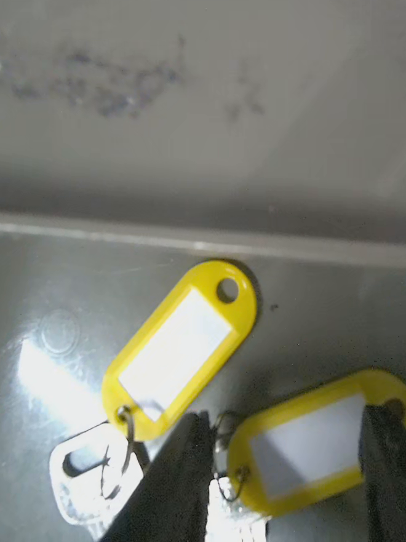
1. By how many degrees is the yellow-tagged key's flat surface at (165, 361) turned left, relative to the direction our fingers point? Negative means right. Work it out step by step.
Normal (right, down, forward): [-0.15, 0.14, -0.98]
Fingers: [0.08, -0.62, 0.78]
Result: 4
